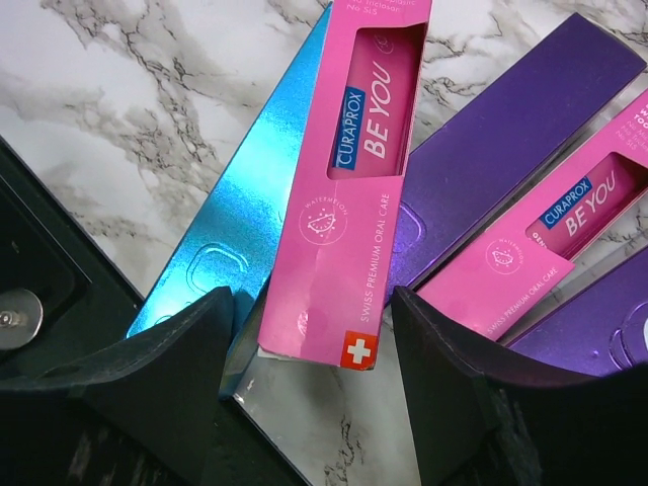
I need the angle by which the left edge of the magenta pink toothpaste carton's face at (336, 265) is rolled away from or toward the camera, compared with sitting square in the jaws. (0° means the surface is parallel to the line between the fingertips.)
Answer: 0 deg
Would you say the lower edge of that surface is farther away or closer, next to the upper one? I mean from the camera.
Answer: Closer
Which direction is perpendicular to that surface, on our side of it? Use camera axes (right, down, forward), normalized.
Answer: [-0.02, -0.23, -0.97]
